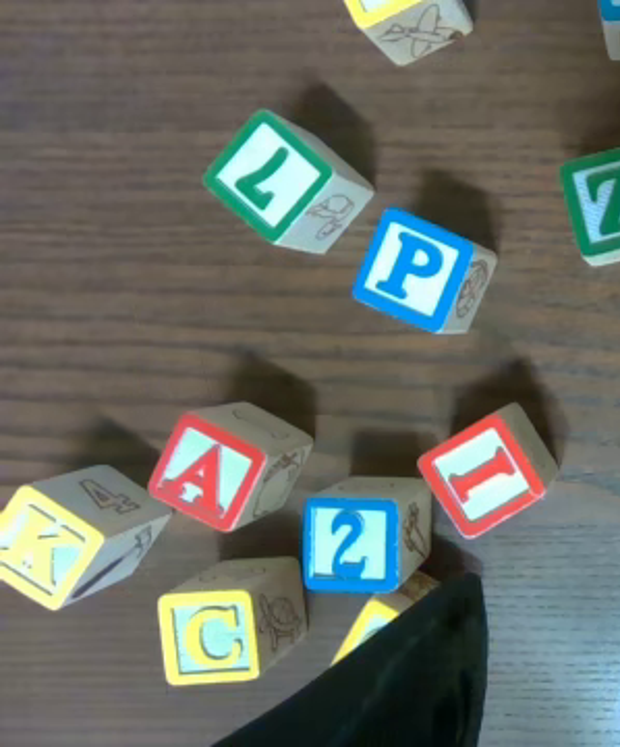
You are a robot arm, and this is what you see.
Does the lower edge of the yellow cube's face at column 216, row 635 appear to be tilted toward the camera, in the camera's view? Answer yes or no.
No
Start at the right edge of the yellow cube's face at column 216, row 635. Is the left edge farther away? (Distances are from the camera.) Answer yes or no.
Yes
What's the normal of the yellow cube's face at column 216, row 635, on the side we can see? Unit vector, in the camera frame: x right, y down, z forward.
(-0.44, 0.07, -0.89)
